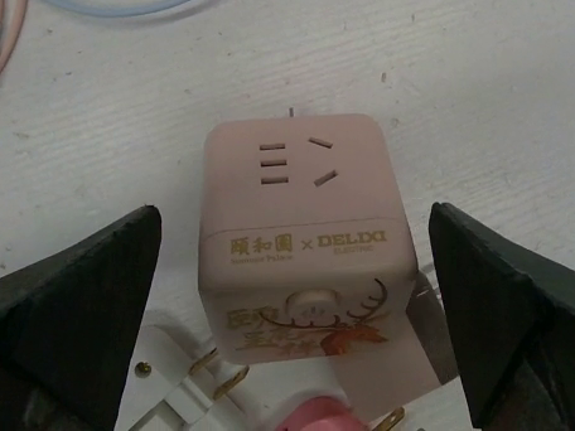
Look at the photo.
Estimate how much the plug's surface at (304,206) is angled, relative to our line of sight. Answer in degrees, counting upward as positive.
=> 36
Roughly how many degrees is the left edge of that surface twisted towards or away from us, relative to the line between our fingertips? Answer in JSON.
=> {"direction": "none", "degrees": 0}
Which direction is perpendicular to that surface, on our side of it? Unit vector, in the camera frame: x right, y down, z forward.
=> [-0.04, -0.57, -0.82]
